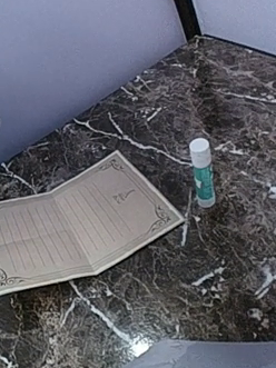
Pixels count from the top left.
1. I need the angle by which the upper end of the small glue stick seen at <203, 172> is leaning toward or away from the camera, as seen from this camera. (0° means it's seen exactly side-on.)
Toward the camera by 42 deg
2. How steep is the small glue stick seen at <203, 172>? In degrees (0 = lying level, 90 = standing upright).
88 deg
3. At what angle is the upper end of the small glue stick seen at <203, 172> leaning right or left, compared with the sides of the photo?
Left by 7 deg
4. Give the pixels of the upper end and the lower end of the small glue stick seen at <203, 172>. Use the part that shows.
<198, 138> and <206, 207>
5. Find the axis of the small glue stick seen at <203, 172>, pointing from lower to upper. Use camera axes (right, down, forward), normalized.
[-0.20, -0.73, -0.65]
